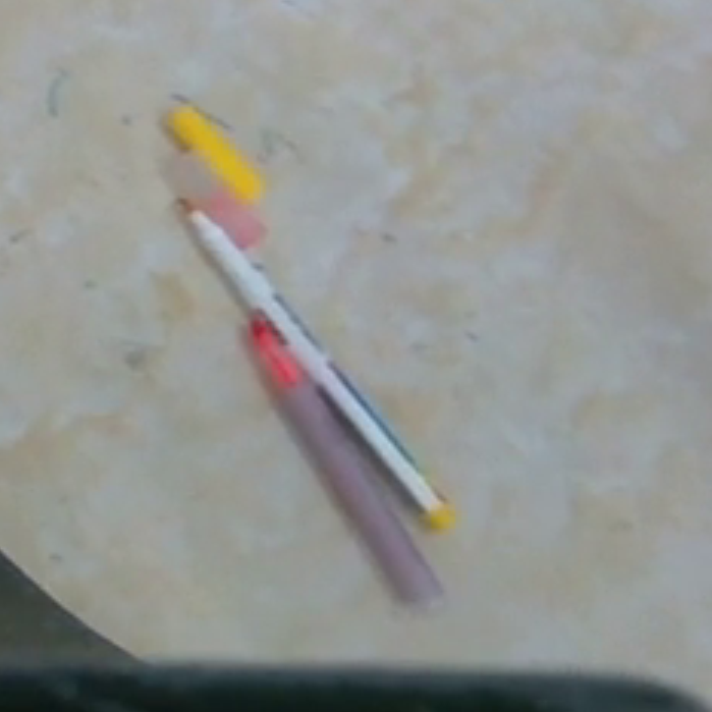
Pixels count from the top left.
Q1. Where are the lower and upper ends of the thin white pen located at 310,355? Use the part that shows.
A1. 449,524 and 181,200

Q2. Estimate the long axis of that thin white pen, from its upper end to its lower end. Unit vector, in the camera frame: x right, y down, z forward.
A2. [0.61, 0.79, -0.02]

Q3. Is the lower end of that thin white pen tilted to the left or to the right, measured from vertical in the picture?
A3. to the right

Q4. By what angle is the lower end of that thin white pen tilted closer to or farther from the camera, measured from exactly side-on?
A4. closer to the camera by 2°

